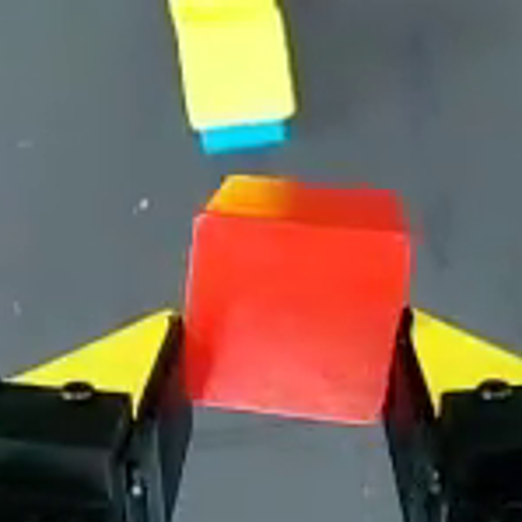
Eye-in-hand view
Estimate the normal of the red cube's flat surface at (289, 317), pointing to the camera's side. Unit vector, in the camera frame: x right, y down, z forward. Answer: [-0.13, 0.35, -0.93]
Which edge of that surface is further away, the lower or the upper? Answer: lower
